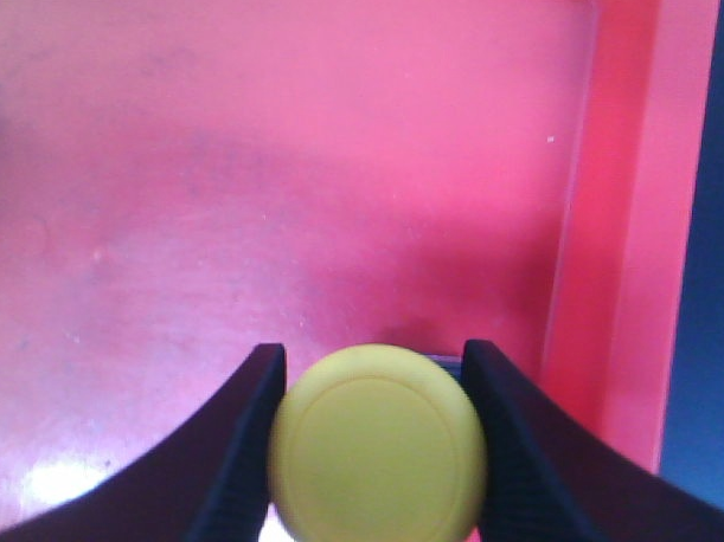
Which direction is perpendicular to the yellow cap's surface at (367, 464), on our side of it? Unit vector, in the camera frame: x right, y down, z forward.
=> (-0.10, -0.28, -0.95)
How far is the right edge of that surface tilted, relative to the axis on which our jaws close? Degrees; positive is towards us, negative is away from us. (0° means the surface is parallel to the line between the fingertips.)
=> 6
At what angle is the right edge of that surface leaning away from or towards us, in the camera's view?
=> 5° towards.
